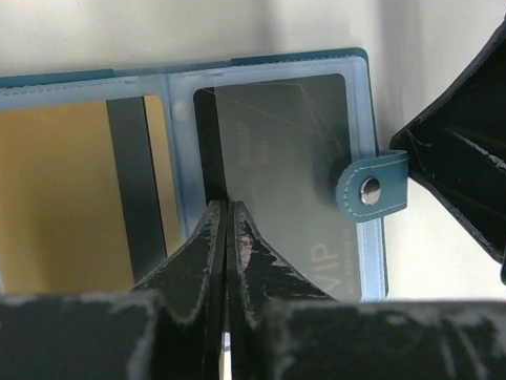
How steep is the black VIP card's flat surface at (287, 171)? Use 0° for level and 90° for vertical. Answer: 2 deg
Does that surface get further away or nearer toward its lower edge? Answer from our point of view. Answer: further away
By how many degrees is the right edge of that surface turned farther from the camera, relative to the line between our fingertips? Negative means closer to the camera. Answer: 20
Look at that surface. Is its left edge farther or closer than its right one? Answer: closer
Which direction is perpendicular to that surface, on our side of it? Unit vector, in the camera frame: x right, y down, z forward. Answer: x=0.39, y=0.17, z=-0.90
